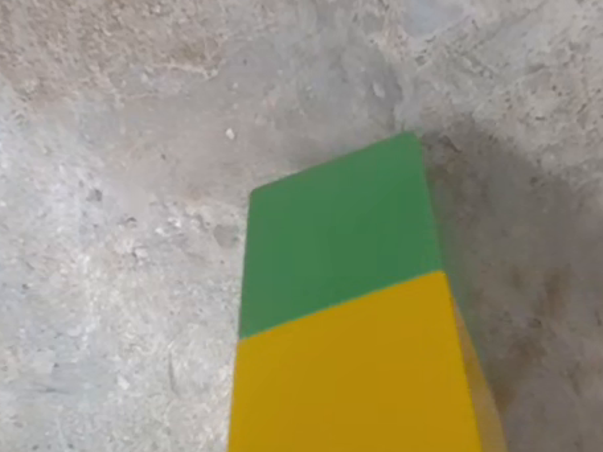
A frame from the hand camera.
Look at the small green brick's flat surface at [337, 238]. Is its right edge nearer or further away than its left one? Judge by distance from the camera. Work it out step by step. Normal (right, down, forward): (-0.35, -0.81, -0.47)
Result: nearer
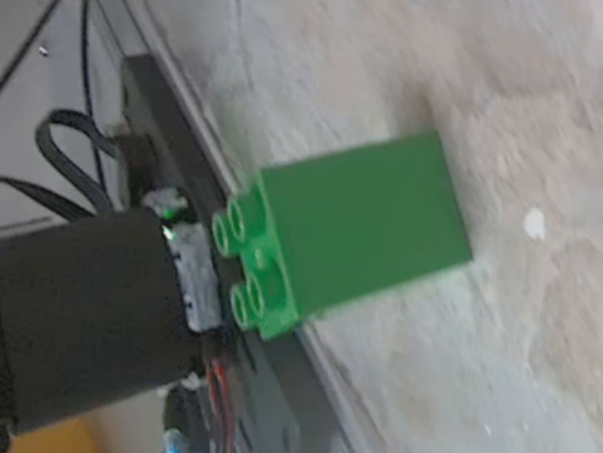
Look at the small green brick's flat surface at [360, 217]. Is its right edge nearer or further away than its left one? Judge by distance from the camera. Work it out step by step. Normal (right, down, forward): (0.22, -0.19, -0.96)
Result: further away
